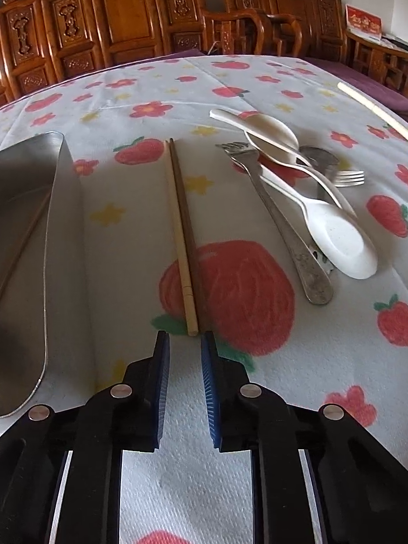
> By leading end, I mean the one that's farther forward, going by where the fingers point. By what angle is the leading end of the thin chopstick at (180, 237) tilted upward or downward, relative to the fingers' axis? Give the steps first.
Ends: upper (167, 139); lower (193, 336)
Axis, lower to upper (right, down, forward): [-0.14, -0.83, 0.54]
Fingers: [-0.08, -0.26, 0.96]
Result: Up by 41 degrees.
